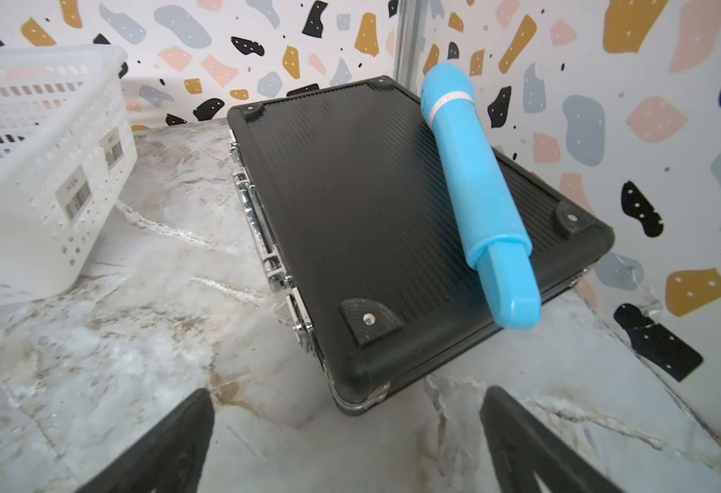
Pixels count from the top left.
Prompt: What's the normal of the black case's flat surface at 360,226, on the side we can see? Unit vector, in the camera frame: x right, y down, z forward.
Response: x=0.03, y=-0.66, z=-0.75

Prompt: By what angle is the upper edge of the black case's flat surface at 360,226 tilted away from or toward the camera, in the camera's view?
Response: 45° away from the camera

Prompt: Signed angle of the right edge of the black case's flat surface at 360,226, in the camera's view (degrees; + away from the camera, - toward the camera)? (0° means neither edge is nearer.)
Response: 3

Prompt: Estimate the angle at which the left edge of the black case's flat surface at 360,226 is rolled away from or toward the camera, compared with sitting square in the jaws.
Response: 0°

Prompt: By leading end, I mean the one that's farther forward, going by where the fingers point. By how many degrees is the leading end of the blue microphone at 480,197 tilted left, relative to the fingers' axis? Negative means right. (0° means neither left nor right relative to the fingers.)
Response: -1

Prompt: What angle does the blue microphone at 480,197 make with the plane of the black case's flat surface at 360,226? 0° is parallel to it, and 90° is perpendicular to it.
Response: 5°

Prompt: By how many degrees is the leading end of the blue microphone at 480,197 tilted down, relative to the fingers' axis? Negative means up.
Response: -27

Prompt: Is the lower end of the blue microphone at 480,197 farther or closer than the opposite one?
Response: Closer

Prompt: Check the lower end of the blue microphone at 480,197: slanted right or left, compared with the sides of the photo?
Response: Right

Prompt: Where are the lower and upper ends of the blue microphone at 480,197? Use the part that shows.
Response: 523,329 and 437,65

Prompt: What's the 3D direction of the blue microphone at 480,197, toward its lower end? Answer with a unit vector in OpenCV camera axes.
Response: x=-0.01, y=0.81, z=-0.59

